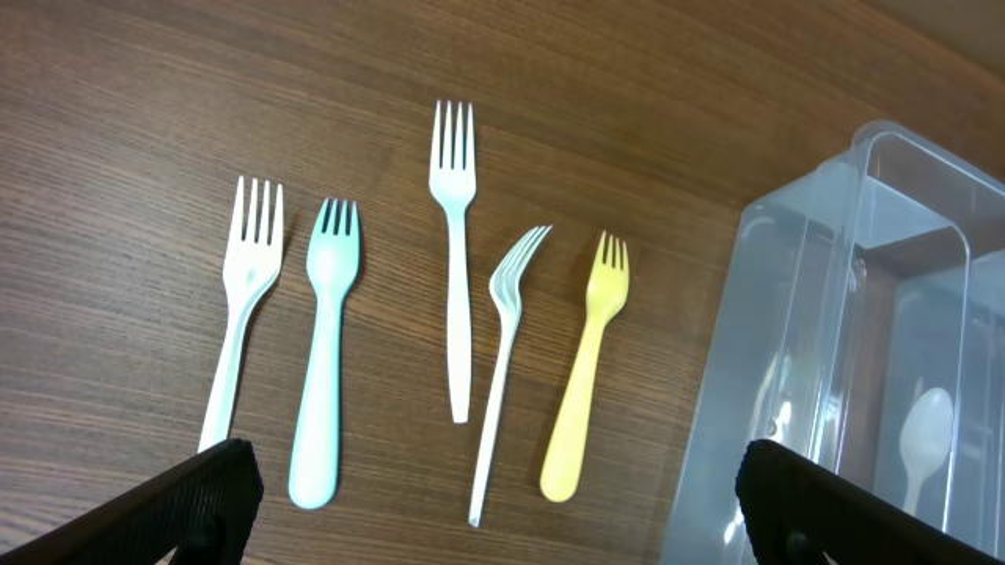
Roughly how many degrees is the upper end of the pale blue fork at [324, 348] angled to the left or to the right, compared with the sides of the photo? to the right by 5°
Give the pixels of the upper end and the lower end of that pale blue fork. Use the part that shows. [337, 200] and [312, 507]
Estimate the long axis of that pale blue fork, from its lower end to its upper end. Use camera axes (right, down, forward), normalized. [0.03, -0.99, 0.16]
